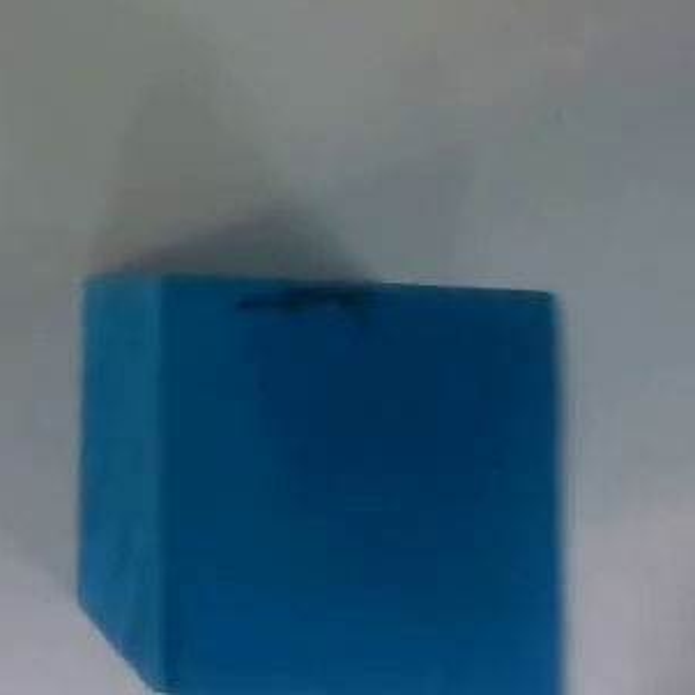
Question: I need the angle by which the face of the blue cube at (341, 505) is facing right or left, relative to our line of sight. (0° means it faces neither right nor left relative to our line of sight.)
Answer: Right by 19 degrees

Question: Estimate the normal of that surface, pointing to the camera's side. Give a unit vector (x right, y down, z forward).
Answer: x=0.33, y=-0.02, z=-0.94

